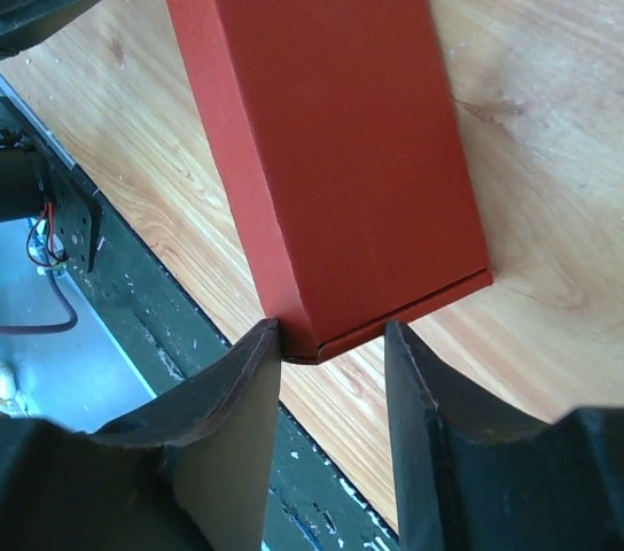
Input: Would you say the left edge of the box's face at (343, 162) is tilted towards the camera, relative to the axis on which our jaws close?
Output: yes
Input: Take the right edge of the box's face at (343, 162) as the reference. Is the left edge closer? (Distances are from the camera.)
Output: yes
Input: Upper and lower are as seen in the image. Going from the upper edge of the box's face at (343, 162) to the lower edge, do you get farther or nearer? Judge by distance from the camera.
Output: nearer
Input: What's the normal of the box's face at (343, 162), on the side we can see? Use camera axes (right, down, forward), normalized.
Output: [0.45, -0.08, -0.89]
